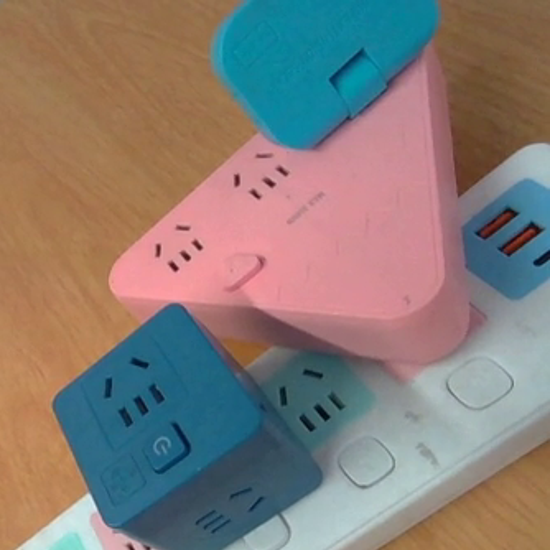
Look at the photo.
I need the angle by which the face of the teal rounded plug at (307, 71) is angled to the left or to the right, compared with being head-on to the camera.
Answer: 22° to the right.
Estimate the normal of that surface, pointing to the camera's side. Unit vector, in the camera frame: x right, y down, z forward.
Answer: x=0.33, y=0.34, z=-0.88
